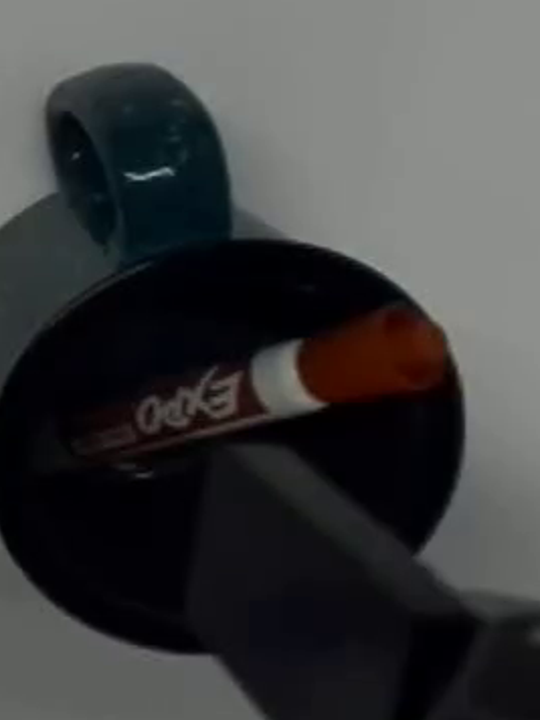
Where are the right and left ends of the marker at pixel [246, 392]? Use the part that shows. [444, 336] and [66, 442]
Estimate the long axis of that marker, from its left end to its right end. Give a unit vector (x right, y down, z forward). x=0.75, y=-0.25, z=-0.61
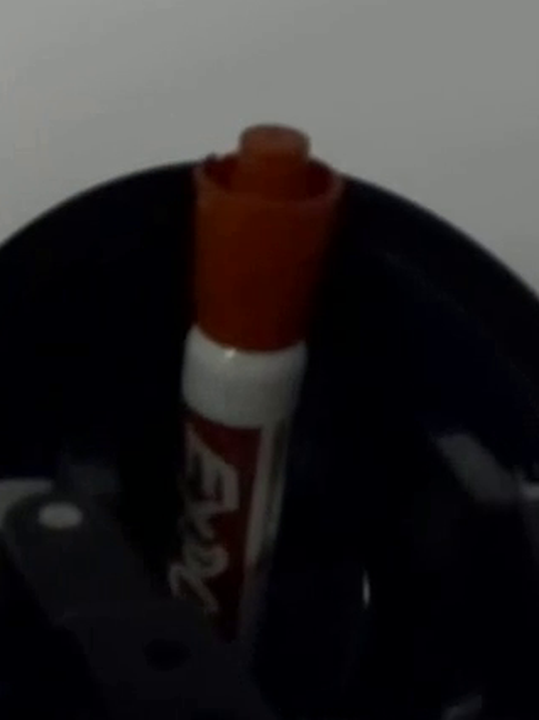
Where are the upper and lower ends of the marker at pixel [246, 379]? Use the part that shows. [277, 126] and [214, 635]
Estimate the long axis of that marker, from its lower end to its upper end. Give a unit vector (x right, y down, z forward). x=0.11, y=-0.84, z=-0.53
